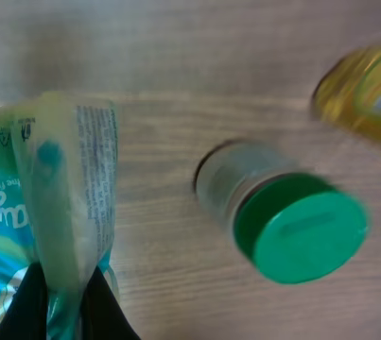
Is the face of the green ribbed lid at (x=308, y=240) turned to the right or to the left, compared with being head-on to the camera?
To the right

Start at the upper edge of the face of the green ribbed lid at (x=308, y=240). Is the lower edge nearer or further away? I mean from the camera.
Further away

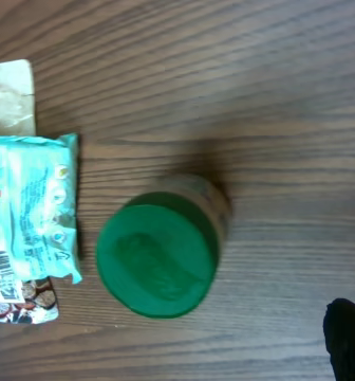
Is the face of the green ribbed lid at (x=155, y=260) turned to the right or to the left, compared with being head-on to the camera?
To the left

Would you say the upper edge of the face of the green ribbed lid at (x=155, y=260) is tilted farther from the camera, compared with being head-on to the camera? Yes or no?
No

